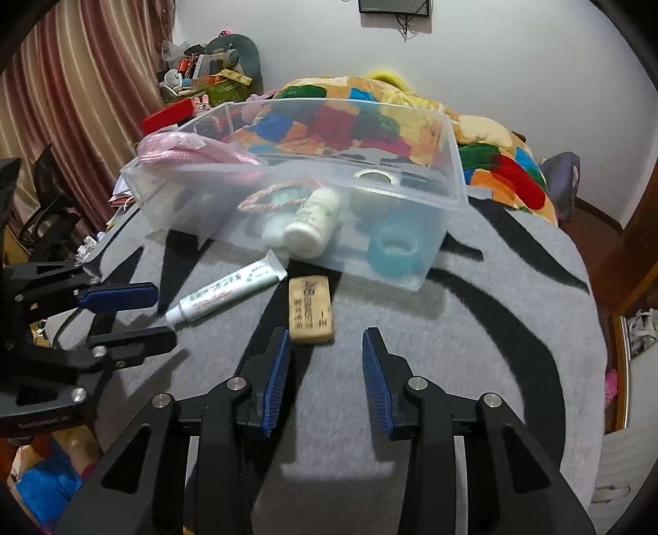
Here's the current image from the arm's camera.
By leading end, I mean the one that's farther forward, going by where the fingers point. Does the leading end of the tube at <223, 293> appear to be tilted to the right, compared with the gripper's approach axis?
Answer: Yes
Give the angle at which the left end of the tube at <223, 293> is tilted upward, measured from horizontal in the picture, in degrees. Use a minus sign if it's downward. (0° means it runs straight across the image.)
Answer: -27
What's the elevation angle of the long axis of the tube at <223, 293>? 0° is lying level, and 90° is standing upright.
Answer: 1 degree
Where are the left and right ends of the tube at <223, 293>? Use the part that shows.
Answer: <165, 323> and <283, 263>
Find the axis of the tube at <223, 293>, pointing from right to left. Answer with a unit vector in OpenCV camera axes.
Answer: (-0.84, 0.43, -0.32)
